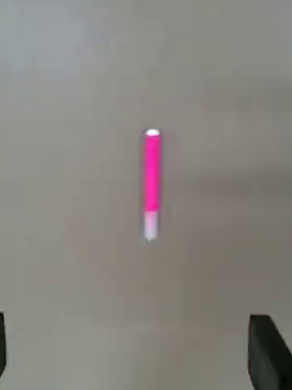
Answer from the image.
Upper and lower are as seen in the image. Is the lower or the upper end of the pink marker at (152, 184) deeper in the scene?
The lower end

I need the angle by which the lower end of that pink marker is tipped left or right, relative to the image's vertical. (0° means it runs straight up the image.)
1° left

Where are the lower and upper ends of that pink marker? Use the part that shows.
(151, 240) and (153, 129)

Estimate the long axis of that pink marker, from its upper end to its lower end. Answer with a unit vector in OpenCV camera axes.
[-0.02, 0.95, 0.30]

